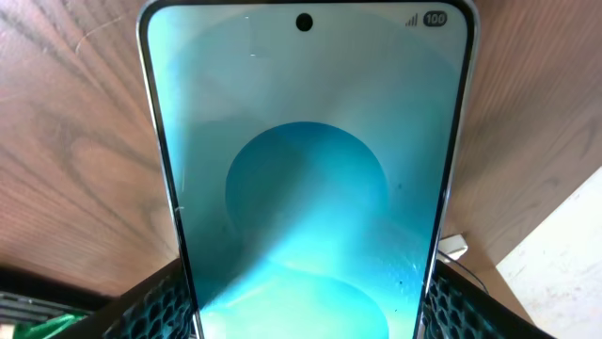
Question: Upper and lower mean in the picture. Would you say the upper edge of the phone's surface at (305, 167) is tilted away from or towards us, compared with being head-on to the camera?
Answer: Towards.

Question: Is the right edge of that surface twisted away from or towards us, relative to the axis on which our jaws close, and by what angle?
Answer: Towards by 2°.

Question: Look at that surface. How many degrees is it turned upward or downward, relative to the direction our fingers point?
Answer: Up by 4°.

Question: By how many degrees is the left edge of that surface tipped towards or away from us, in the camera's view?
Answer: Away by 2°.

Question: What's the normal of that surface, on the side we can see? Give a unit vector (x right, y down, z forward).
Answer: (-0.05, 0.38, -0.92)

